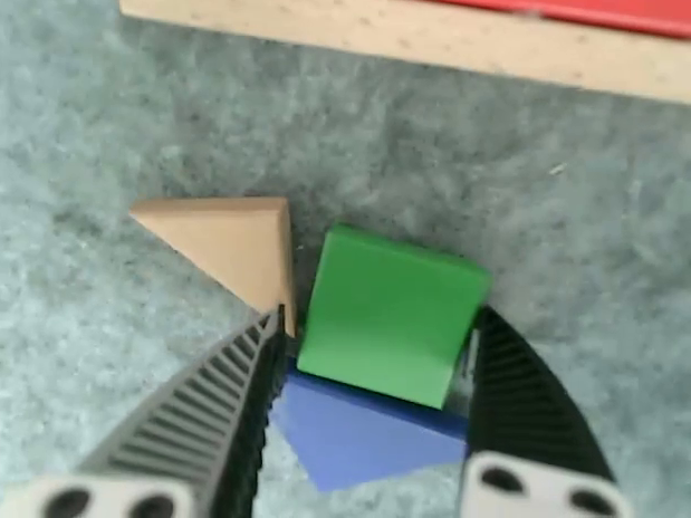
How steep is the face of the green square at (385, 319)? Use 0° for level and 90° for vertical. 1 degree
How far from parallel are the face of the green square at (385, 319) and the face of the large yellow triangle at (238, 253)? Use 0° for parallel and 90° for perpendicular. 7 degrees
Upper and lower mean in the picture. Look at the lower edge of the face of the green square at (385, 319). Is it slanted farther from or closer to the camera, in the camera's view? farther
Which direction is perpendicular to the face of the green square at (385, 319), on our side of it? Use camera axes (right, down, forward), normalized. (-0.11, 0.36, -0.93)
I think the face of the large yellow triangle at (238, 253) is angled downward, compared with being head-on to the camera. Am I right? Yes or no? yes
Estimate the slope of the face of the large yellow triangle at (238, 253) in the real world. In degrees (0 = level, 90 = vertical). 7 degrees
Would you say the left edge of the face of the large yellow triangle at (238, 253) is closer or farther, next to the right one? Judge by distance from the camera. farther
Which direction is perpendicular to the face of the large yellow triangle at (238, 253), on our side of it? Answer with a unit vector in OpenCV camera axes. (-0.12, 0.47, -0.87)
